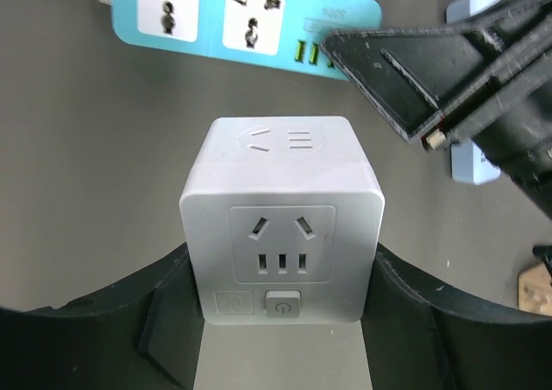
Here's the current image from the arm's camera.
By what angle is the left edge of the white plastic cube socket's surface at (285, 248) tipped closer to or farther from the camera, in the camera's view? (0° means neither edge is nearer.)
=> 5 degrees closer to the camera
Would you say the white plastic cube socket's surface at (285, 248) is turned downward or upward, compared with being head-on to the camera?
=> downward
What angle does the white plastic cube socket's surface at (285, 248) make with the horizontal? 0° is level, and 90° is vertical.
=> 26 degrees
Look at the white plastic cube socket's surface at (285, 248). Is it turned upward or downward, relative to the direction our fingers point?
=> upward
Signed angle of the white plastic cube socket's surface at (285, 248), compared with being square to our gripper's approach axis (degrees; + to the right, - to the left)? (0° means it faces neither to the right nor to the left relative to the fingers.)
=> 4
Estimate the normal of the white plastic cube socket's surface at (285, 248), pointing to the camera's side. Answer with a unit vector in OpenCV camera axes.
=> (0.04, 0.48, -0.88)
